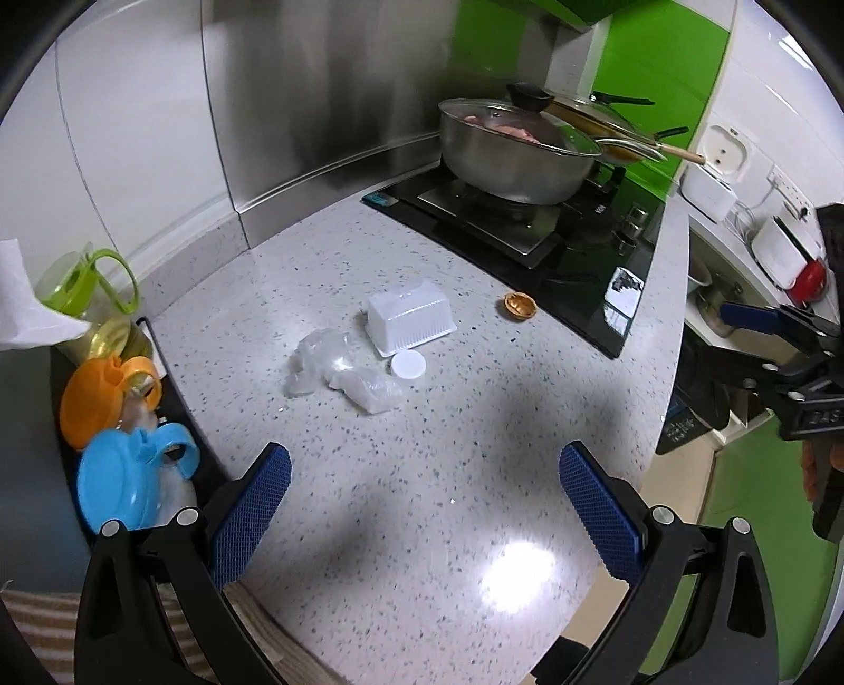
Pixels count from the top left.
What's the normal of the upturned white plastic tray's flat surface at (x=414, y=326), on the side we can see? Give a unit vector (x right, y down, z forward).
(0.47, 0.48, -0.74)
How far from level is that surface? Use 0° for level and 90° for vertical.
68 degrees
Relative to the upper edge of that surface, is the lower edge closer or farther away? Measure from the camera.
farther away
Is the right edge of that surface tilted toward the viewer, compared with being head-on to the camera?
no
